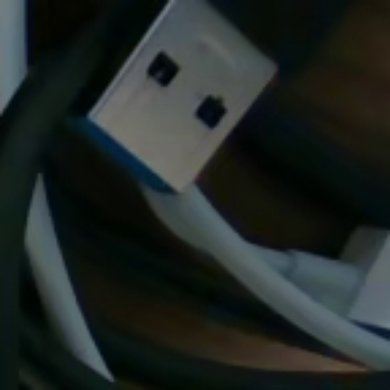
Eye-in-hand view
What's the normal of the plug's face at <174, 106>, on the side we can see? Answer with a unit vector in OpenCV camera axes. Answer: [0.49, 0.15, -0.86]
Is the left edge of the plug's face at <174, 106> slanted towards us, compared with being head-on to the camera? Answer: Yes
